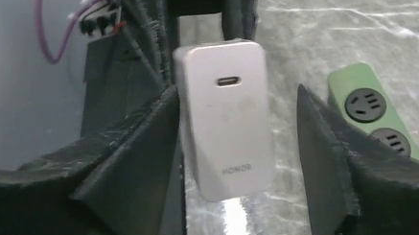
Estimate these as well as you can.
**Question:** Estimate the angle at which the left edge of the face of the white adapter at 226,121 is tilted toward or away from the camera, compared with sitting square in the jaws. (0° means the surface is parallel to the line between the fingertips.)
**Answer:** 15° toward

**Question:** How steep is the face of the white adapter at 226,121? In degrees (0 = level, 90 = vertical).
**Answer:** 45°

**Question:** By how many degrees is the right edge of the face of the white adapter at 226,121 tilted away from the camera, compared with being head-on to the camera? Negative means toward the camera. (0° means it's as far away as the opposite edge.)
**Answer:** 11

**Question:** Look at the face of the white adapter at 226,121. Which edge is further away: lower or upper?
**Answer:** lower

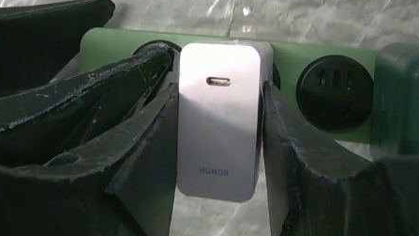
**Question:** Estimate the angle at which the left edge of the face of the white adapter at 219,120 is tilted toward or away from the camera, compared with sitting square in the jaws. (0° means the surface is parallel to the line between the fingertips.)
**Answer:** 7° away

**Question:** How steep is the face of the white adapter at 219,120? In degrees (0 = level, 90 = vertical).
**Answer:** 7°

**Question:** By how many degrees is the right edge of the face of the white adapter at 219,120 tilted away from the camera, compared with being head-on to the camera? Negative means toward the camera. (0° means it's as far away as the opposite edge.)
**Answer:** -10

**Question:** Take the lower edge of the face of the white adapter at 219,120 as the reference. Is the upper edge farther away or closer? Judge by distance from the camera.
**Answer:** closer

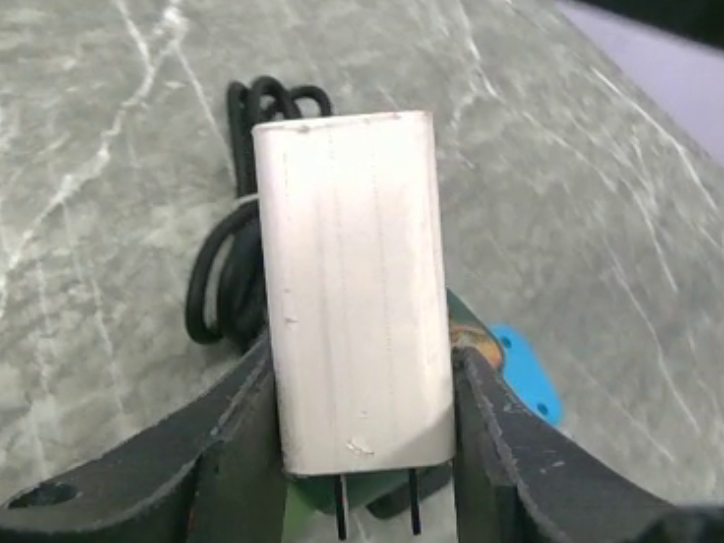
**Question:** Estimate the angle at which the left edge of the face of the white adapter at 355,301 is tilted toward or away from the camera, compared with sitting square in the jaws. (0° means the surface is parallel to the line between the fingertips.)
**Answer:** 0°

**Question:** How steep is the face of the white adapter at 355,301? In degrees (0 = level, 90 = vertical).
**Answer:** 49°

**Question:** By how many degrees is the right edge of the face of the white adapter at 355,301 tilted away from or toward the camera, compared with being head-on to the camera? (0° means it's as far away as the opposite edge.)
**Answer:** 4° toward

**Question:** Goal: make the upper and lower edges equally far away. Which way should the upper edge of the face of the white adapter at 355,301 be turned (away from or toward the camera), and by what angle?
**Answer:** turn it 5° away from the camera

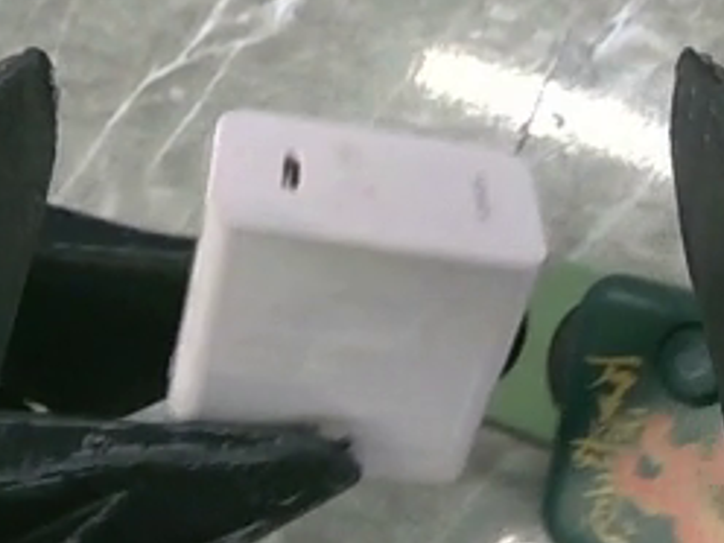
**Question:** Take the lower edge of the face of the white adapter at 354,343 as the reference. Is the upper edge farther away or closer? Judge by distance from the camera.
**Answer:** closer

